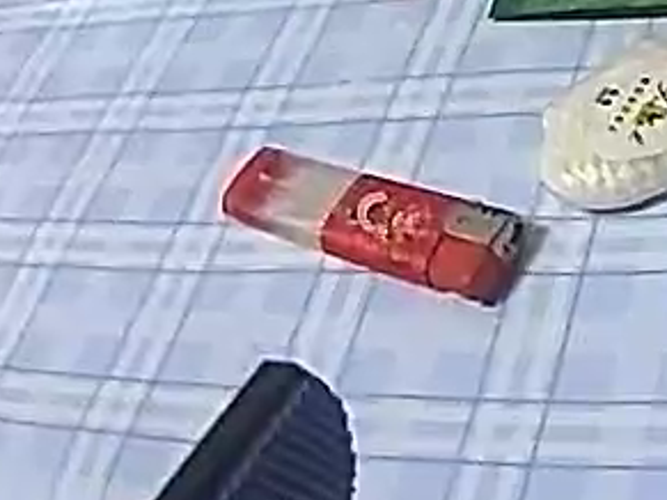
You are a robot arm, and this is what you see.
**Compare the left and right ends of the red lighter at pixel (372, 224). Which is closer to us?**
right

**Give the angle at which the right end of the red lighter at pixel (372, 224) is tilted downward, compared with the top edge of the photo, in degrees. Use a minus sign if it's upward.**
17

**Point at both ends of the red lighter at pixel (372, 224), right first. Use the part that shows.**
(521, 268) and (224, 177)

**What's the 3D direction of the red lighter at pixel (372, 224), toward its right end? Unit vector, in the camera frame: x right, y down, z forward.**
x=0.69, y=0.22, z=-0.69

